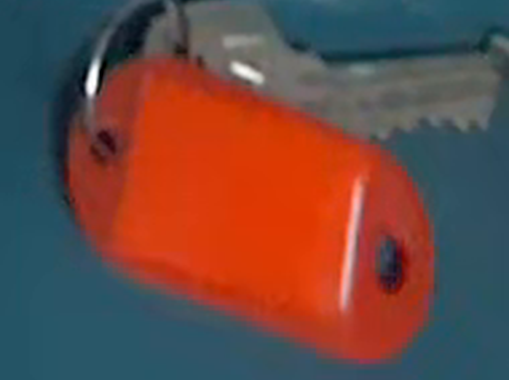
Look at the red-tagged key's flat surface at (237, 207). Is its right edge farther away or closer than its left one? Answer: Farther away
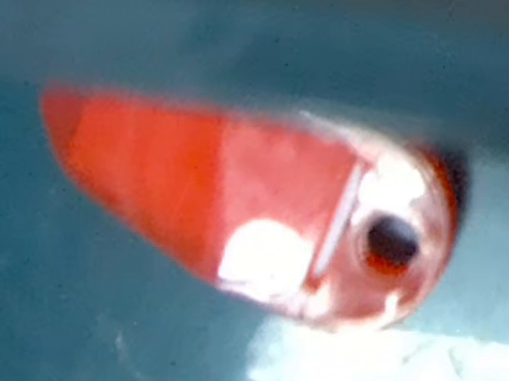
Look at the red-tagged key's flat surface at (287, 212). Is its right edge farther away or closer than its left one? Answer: Closer
